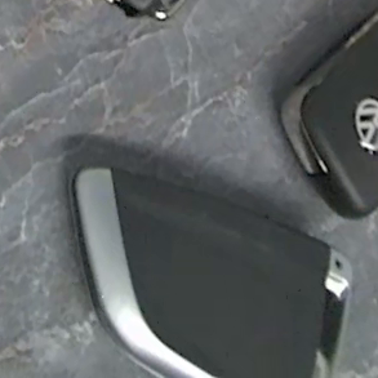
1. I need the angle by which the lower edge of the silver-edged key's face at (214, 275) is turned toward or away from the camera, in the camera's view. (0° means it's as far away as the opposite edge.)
4° away
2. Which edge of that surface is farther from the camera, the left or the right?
right
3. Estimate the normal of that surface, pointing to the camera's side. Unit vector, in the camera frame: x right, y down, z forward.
[0.50, 0.00, -0.86]
